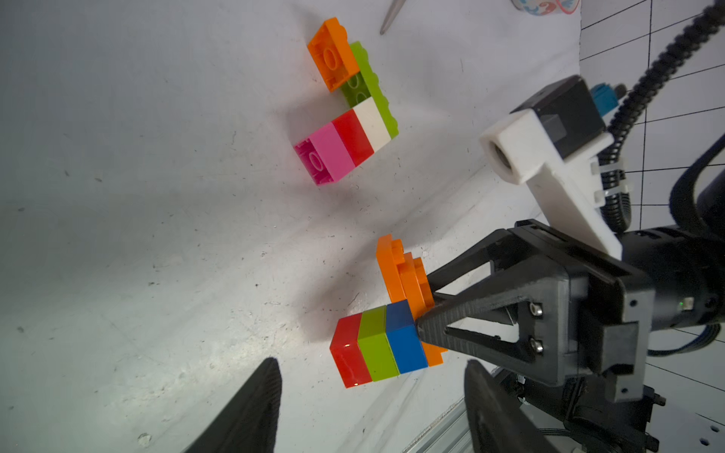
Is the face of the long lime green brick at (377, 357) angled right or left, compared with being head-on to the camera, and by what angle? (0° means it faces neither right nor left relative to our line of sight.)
0°.

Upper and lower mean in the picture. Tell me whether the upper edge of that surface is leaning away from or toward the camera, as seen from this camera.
Toward the camera.

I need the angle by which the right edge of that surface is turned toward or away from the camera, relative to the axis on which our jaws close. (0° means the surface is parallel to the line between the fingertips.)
Toward the camera by 1°.

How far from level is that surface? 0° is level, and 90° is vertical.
38°.

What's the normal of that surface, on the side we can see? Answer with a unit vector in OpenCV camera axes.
x=-0.06, y=0.25, z=-0.97

